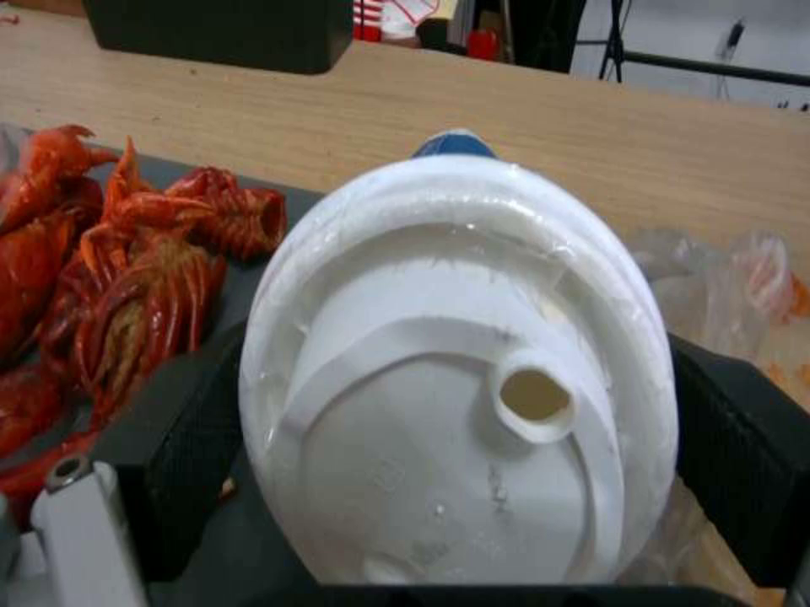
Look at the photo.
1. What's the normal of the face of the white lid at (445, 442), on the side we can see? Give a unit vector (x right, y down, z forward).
(-0.15, 0.44, -0.89)
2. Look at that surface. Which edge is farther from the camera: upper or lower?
the lower edge
